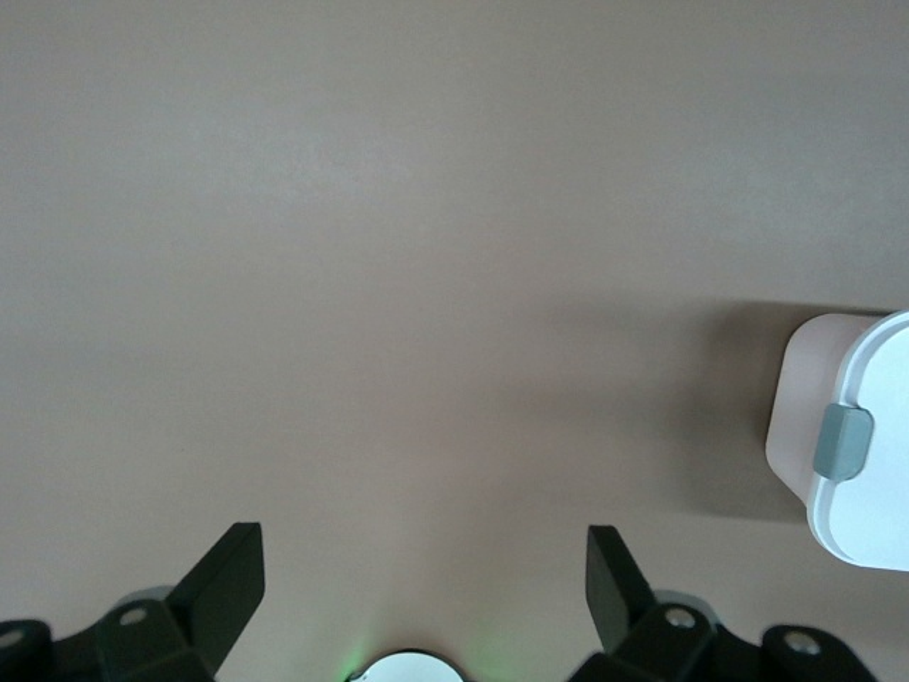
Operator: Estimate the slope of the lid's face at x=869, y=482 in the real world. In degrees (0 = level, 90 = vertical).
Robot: 1°.
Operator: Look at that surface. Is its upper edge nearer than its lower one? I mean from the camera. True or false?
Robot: True.
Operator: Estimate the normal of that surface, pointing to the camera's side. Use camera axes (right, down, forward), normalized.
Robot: [-0.01, 0.21, -0.98]
